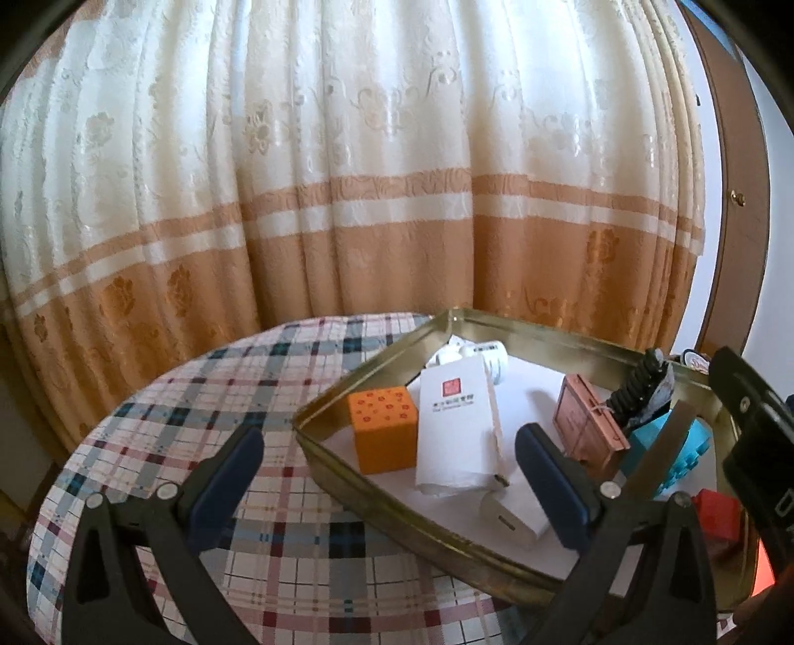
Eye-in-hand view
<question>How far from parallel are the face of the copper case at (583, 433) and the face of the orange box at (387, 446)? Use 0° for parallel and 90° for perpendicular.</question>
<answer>77°</answer>
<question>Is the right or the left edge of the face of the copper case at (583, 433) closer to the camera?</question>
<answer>right</answer>
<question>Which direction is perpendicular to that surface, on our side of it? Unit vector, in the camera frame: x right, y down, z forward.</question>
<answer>[-1.00, 0.01, 0.04]</answer>
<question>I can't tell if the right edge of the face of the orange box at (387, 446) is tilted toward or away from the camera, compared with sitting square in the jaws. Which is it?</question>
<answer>away</answer>
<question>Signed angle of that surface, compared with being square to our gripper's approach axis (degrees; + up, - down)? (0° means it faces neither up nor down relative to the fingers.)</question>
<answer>-9</answer>
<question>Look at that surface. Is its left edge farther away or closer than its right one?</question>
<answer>closer</answer>
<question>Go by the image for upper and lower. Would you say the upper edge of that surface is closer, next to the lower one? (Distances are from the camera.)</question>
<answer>yes</answer>
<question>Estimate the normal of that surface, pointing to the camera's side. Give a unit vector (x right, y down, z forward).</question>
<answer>[0.19, 0.36, -0.91]</answer>
